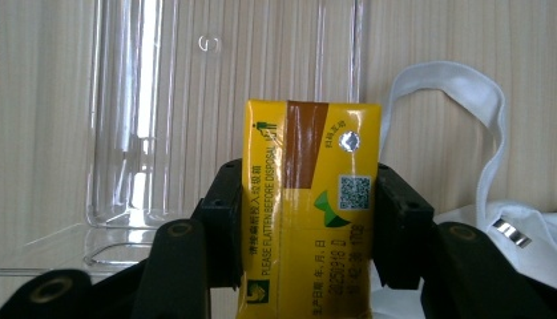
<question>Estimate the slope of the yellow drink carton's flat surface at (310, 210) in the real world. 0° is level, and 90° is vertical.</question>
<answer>5 degrees</answer>
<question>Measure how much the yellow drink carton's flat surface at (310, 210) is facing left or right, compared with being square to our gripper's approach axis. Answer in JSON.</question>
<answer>{"direction": "right", "degrees": 1}</answer>
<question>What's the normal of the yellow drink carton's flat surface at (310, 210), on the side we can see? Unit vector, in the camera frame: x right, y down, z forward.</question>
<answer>[0.03, -0.05, -1.00]</answer>
